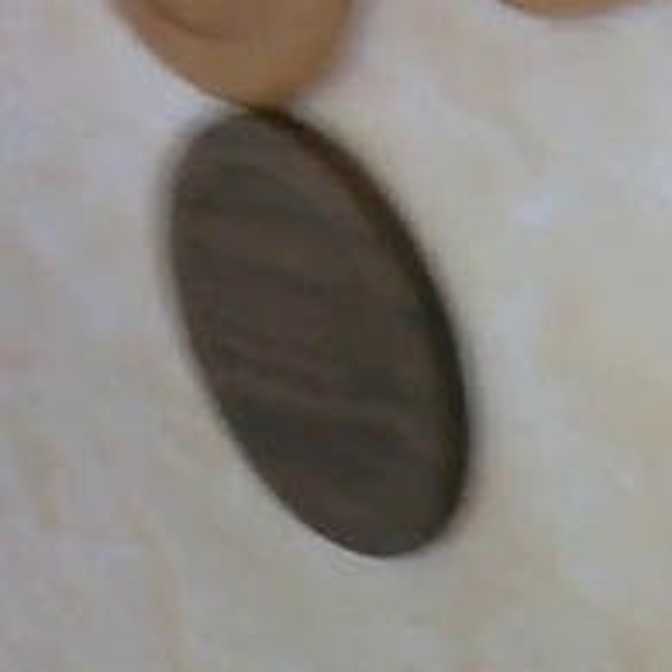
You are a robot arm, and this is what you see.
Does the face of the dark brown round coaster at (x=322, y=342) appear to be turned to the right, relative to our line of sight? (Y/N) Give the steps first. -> Normal (right, down, forward): x=-0.83, y=0.21, z=-0.52
Result: N
